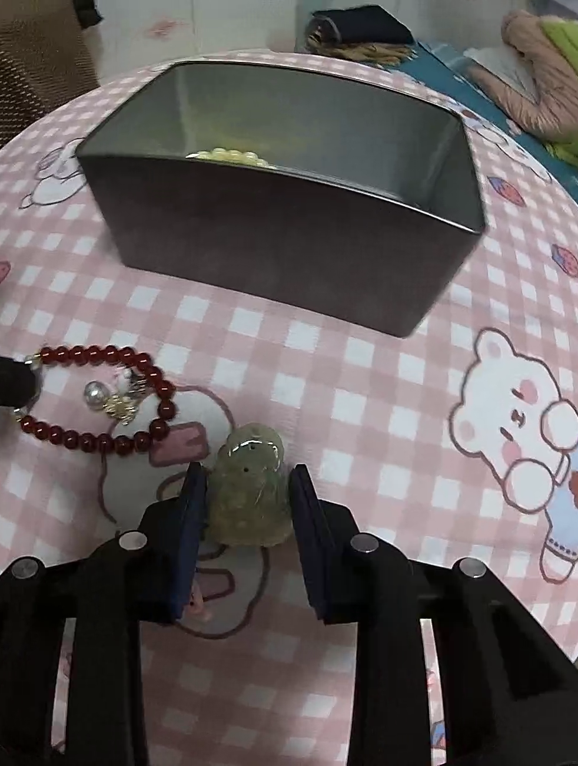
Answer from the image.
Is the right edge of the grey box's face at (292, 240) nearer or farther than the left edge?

nearer

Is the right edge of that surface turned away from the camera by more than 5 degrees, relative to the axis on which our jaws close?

no

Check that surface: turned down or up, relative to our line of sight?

down

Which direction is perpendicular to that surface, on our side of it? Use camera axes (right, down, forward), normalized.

[-0.27, 0.90, -0.35]

